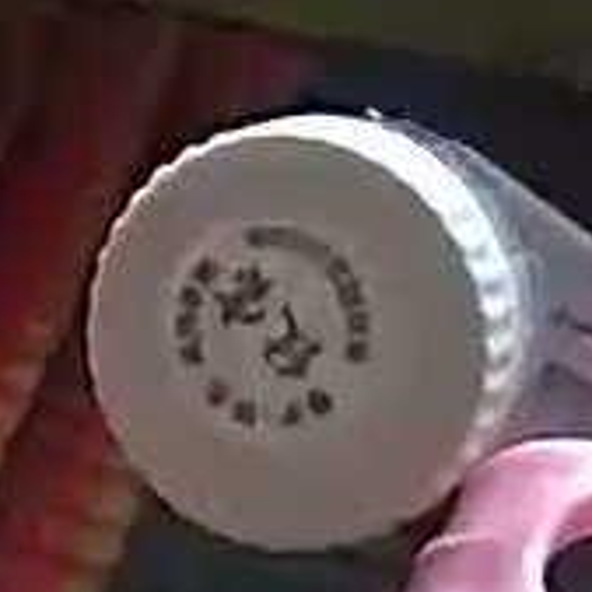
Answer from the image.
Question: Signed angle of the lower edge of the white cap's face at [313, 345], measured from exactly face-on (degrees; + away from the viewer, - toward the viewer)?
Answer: 8

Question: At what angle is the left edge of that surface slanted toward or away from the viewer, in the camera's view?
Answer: away by 17°

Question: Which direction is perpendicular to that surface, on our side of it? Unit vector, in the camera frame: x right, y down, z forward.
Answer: [-0.30, 0.11, -0.95]

